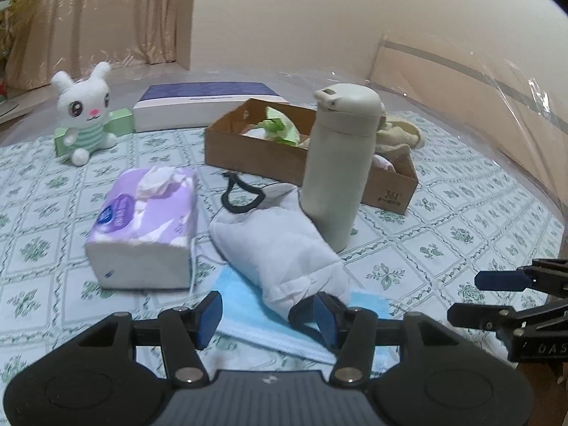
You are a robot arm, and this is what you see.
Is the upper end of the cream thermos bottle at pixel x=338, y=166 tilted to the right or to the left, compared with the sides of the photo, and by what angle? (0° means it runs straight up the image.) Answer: right by 10°
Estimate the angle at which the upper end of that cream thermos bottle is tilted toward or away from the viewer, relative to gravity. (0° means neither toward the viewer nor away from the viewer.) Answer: away by 3°
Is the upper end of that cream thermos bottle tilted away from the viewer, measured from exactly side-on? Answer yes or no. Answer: no
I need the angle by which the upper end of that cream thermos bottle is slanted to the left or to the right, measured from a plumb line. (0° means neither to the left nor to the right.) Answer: left by 5°
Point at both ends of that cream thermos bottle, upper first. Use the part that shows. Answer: x=350, y=83 and x=322, y=249
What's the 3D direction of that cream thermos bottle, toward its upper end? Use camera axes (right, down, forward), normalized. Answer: (0.07, -0.83, -0.55)
